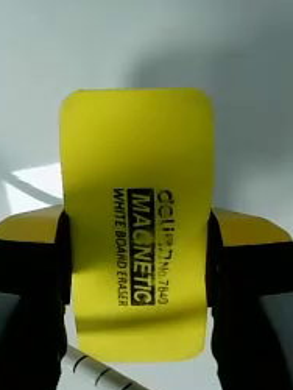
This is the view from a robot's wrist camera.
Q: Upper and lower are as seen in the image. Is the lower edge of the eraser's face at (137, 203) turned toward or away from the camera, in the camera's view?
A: away
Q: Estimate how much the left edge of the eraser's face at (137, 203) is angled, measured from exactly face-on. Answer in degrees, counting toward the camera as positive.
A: 1
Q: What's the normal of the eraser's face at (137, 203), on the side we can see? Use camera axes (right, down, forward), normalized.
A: (0.04, 0.23, -0.97)
